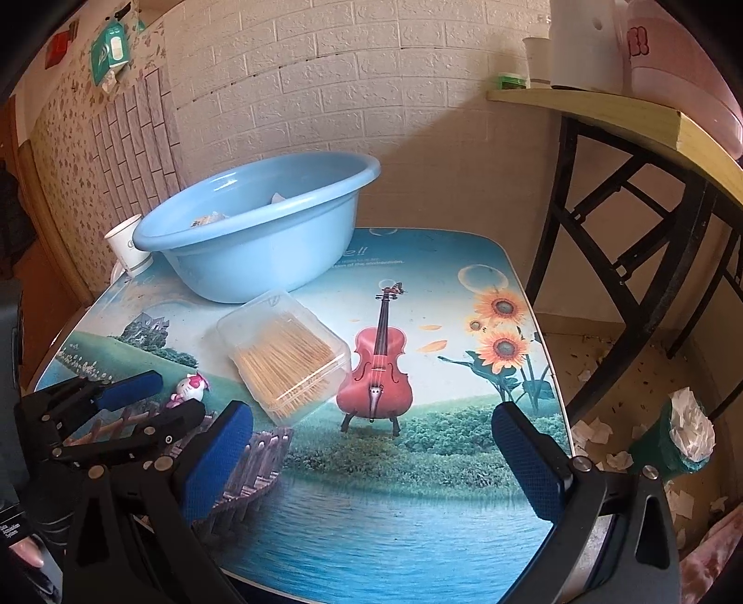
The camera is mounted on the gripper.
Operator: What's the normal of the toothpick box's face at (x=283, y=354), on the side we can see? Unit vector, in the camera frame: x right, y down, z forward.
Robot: [-0.10, -0.75, -0.66]
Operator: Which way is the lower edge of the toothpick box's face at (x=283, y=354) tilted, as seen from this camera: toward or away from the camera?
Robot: Toward the camera
